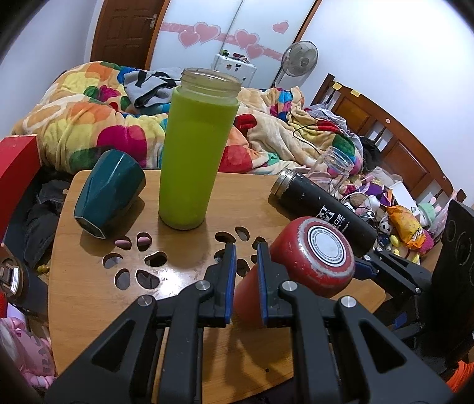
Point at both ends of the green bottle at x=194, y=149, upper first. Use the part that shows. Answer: x=216, y=71 and x=179, y=229
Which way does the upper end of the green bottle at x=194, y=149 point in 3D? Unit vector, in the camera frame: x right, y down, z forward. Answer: x=0.31, y=-0.70, z=-0.65
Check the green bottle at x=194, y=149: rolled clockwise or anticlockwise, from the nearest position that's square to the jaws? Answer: clockwise
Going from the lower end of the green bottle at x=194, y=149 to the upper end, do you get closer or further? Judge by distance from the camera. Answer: closer
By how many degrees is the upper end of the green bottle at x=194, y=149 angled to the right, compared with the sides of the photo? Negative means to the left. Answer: 13
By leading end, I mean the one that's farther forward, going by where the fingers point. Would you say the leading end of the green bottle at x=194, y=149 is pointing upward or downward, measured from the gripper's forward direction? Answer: downward
